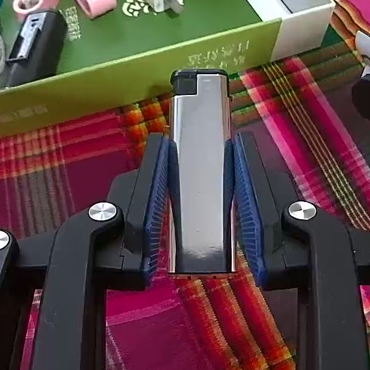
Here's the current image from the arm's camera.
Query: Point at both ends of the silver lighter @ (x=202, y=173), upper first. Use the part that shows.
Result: (x=199, y=69) and (x=204, y=276)
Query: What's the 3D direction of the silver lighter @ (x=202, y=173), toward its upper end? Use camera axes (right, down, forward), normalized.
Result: [0.00, -0.97, 0.24]
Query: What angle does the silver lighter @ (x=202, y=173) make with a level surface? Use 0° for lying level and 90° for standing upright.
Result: 7 deg
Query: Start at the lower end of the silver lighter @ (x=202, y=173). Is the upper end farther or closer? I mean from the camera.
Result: Farther
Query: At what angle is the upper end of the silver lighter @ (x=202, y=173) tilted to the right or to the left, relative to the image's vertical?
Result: Left by 1 deg
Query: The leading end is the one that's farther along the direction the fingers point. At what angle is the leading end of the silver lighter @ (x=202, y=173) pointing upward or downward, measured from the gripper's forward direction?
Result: Up by 39 deg
